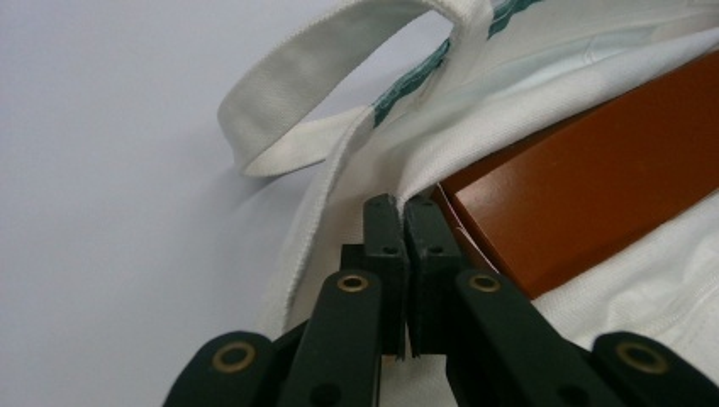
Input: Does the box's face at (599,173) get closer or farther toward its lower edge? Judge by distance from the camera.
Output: closer
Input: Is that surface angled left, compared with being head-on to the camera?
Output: no
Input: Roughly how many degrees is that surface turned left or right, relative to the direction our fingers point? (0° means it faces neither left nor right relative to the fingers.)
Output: right by 13°
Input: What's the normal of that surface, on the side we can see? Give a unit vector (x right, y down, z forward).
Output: [0.18, -0.28, -0.94]
